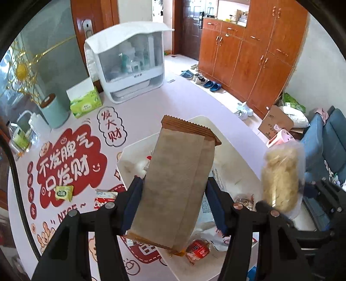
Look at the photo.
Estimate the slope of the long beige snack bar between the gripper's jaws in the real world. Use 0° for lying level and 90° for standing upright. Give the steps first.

Ends: upper (190, 121); lower (158, 247)
Axis, lower to upper (right, down, forward): [0.24, -0.93, 0.27]
Up: [0.02, -0.57, -0.82]
Result: 18°

